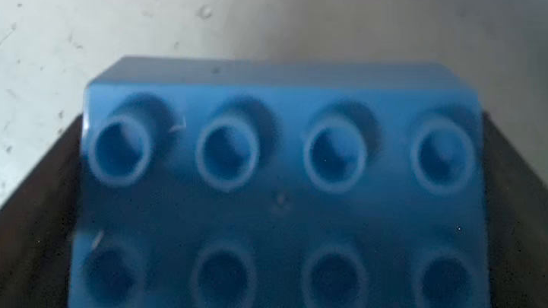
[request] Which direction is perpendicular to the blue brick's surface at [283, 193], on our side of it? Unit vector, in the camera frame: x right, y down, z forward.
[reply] (0.02, 0.32, -0.95)
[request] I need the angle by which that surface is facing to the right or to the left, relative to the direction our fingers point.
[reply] to the right by 2 degrees
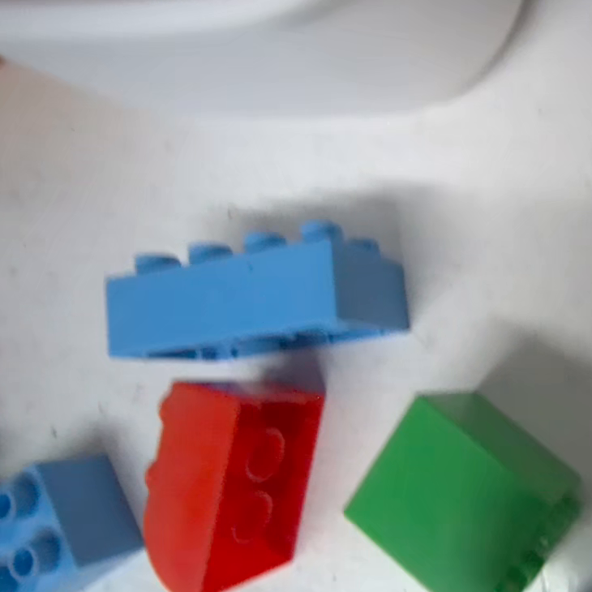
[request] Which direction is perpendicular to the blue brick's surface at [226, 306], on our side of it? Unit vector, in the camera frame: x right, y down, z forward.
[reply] (-0.63, -0.10, -0.77)
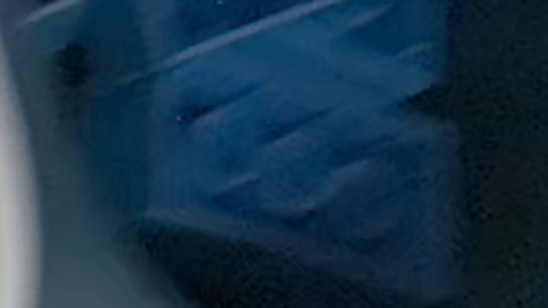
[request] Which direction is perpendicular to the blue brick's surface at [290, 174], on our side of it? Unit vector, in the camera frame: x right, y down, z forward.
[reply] (0.76, -0.26, -0.60)
